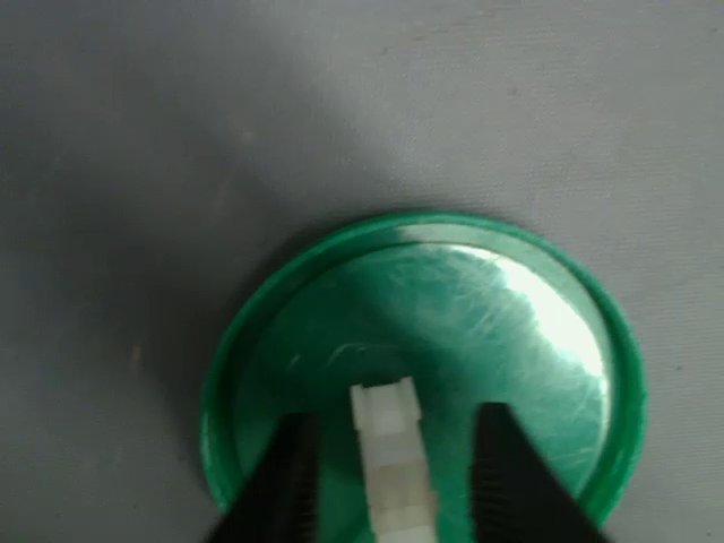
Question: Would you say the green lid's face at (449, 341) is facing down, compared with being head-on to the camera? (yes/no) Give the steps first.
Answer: Normal (right, down, forward): (0.02, 0.29, -0.96)
Result: Yes.

